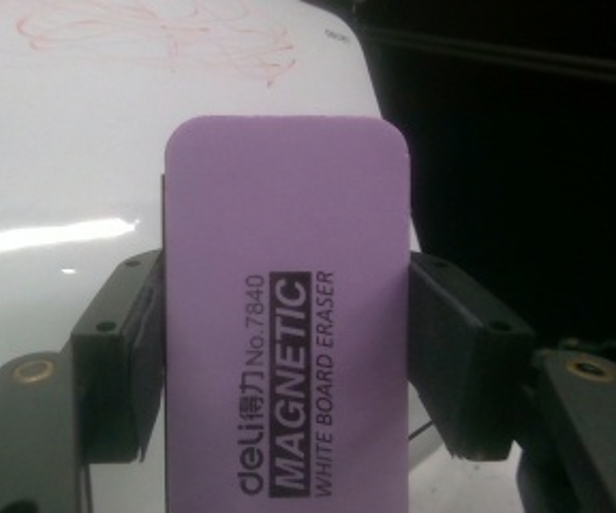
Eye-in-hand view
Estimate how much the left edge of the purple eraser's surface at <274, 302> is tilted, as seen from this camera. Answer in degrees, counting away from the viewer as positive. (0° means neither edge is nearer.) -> -2
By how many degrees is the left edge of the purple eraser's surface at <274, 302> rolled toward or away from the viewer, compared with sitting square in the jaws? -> 2 degrees away
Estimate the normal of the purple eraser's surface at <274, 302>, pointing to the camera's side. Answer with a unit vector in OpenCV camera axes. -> [0.11, -0.15, -0.98]
